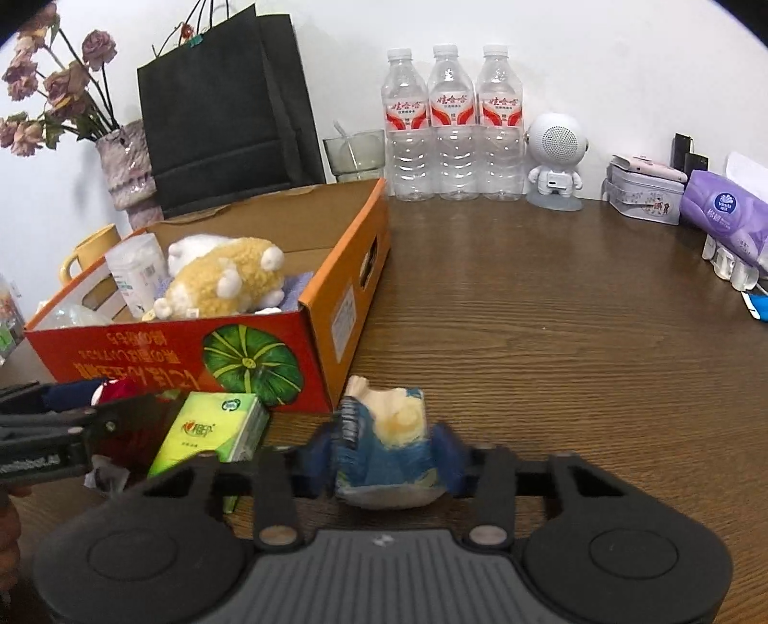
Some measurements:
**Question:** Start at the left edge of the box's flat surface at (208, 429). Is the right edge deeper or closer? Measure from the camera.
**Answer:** closer

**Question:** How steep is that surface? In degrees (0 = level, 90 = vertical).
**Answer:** 1 deg

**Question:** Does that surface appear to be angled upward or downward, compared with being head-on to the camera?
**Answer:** up

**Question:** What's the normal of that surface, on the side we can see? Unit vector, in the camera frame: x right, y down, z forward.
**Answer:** x=-0.11, y=-0.83, z=-0.55

